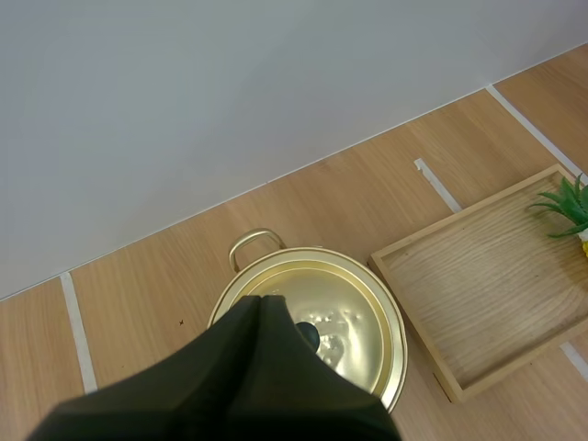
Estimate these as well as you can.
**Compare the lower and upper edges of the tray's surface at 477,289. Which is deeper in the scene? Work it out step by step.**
Normal (right, down, forward): (-0.06, -0.44, -0.90)
Result: upper

